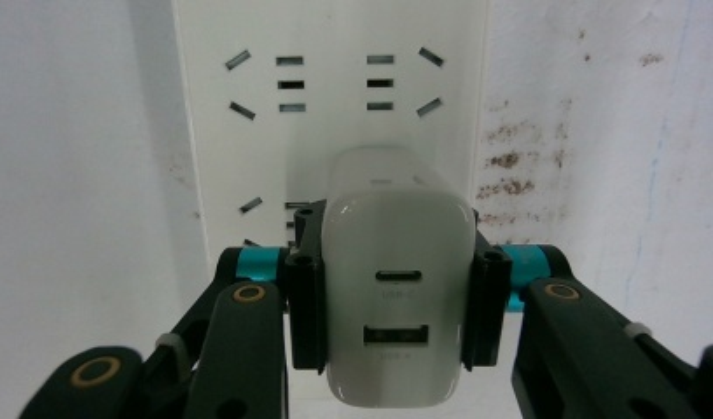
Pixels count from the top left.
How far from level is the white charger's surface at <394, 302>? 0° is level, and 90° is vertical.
2°.
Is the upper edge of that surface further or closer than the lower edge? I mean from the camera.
Closer.
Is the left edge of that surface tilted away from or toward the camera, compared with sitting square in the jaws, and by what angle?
Away from the camera by 1°.
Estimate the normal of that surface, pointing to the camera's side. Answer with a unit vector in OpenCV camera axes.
(0.03, 0.29, -0.96)
